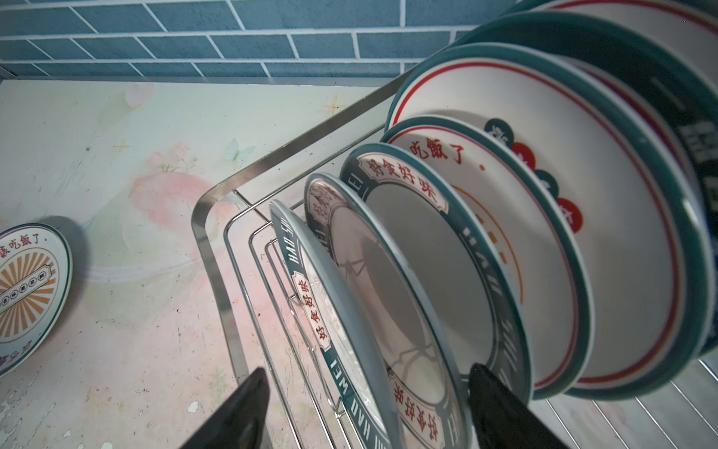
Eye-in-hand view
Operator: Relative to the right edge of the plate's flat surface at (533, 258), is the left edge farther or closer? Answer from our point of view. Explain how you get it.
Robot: Normal (right, down, forward): x=-0.85, y=0.32, z=-0.42
Result: farther
